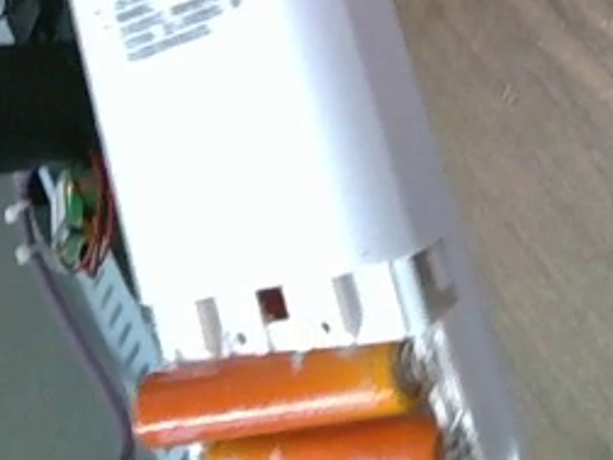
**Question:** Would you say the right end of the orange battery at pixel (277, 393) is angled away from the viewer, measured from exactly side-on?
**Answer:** No.

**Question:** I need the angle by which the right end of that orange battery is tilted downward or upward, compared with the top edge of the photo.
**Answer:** 6 degrees upward.

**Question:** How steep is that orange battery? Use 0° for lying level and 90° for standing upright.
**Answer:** 21 degrees.

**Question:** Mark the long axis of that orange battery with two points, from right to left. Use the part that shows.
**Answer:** (415, 379) and (135, 407)

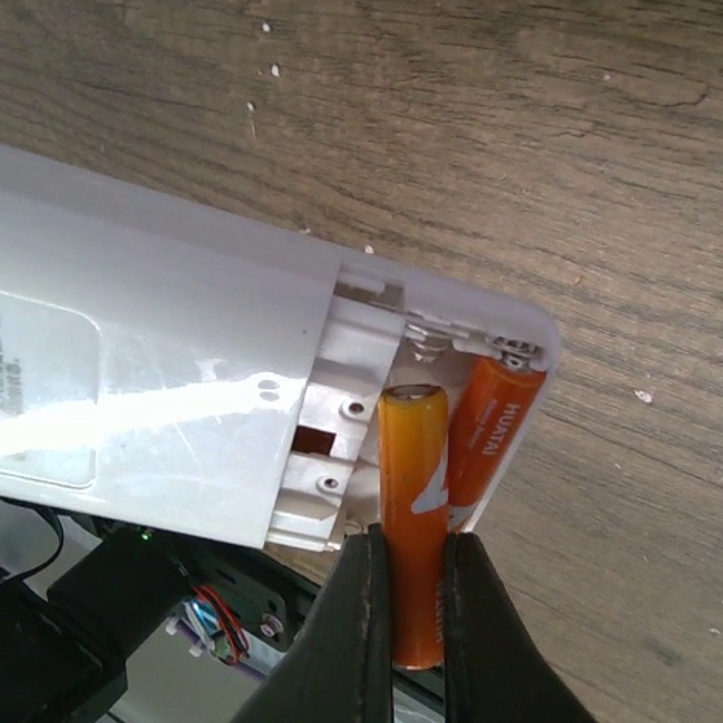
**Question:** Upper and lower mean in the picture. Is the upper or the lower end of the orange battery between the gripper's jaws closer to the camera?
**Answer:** The upper end.

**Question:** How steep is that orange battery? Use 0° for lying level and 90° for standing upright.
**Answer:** 19 degrees.

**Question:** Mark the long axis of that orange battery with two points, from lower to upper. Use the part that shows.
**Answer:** (419, 668) and (410, 385)

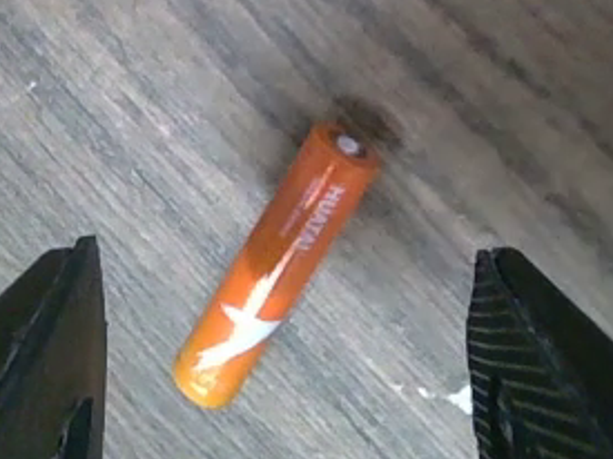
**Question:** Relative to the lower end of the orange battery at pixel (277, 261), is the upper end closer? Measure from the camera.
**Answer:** Yes.

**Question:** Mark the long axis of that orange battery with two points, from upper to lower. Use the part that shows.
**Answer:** (355, 133) and (193, 401)

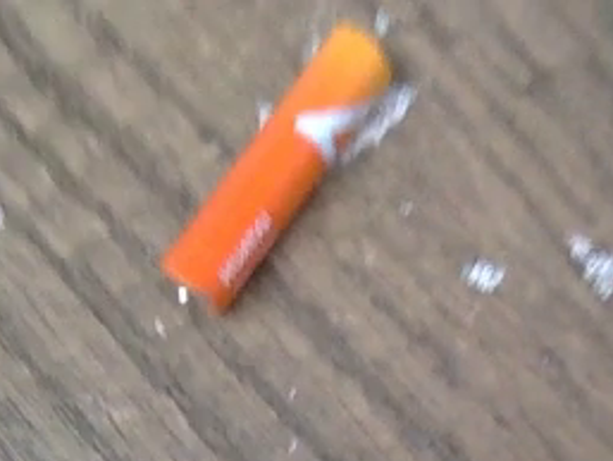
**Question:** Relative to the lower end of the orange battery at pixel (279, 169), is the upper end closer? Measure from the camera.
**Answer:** No.

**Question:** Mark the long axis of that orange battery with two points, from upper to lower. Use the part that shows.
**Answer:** (372, 36) and (193, 294)

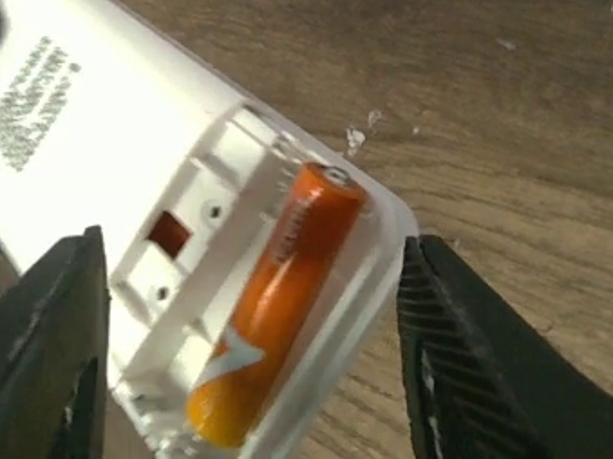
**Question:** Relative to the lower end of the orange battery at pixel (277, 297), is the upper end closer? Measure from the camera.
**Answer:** Yes.

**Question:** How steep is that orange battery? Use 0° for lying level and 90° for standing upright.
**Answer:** 14 degrees.

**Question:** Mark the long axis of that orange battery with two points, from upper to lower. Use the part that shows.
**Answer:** (336, 167) and (209, 443)

